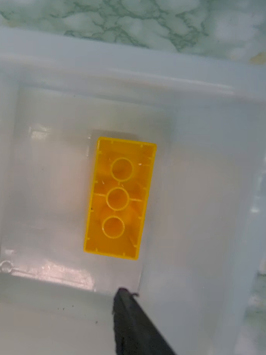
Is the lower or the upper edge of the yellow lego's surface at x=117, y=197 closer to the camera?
Upper
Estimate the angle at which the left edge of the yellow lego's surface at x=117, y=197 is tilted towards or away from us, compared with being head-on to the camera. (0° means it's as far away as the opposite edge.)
8° towards
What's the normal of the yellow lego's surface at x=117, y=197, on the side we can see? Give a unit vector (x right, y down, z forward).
x=0.19, y=0.21, z=-0.96
